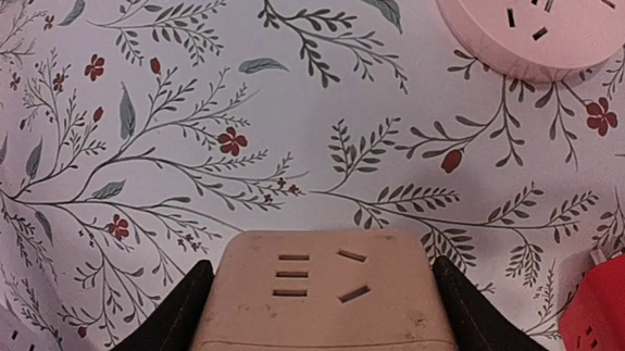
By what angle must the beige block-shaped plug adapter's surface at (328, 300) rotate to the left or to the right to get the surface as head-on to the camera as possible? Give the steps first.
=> Normal (right, down, forward): [-0.04, -0.87, -0.50]
Result: turn it right by 2 degrees
